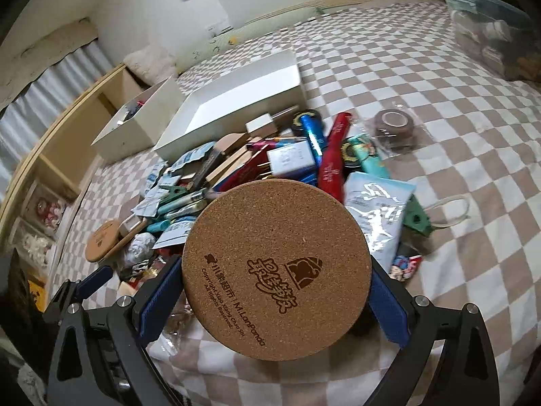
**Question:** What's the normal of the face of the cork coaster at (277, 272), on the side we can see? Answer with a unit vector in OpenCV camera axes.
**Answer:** x=-0.13, y=-0.10, z=-0.99

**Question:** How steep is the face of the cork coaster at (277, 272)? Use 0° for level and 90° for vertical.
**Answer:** 33°.

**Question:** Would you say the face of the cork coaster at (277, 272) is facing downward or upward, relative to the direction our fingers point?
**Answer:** Upward.

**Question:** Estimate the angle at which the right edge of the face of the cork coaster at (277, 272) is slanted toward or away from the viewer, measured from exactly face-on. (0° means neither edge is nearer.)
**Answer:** Toward the viewer by 6°.

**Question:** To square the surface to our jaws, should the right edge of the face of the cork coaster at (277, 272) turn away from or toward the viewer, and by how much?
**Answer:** Turn it away from the viewer by 7°.

